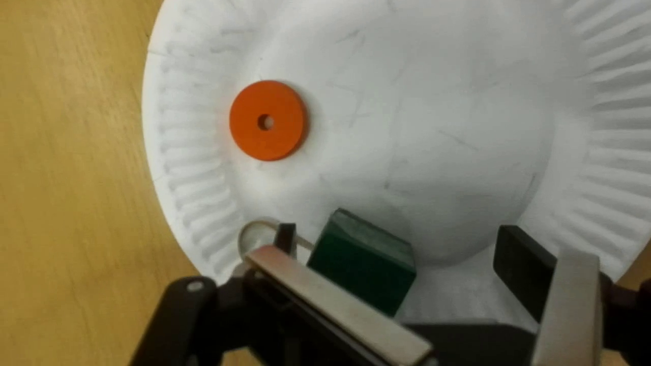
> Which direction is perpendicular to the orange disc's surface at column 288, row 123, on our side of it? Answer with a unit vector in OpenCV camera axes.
(-0.17, 0.13, -0.98)
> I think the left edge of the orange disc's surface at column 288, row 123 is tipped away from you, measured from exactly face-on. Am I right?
Yes.
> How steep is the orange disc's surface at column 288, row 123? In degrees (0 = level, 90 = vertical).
1 degree.
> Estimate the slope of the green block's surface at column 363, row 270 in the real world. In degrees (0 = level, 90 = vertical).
1 degree.
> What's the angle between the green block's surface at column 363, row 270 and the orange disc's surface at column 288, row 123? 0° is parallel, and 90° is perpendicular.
0 degrees.
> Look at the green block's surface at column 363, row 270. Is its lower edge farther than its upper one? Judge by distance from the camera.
Yes.
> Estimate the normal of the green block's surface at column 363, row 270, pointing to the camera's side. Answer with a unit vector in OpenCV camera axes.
(-0.18, 0.14, -0.97)
